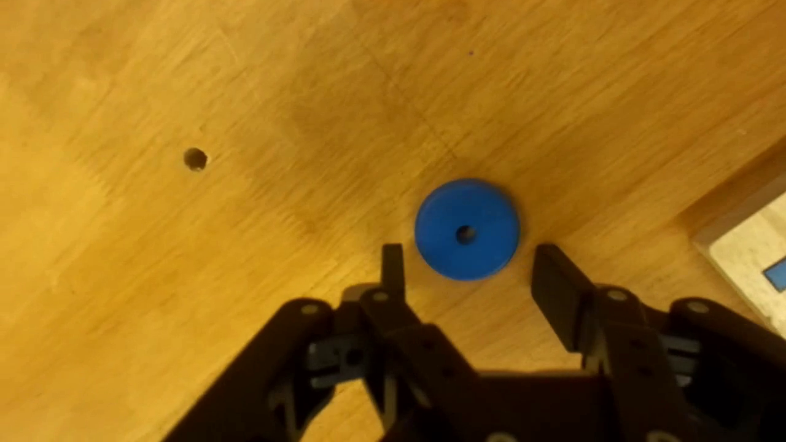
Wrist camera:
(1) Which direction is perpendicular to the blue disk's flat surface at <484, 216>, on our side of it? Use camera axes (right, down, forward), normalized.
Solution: [-0.15, 0.20, -0.97]
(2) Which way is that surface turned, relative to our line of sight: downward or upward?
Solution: down
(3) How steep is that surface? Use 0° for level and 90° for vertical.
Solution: 3 degrees
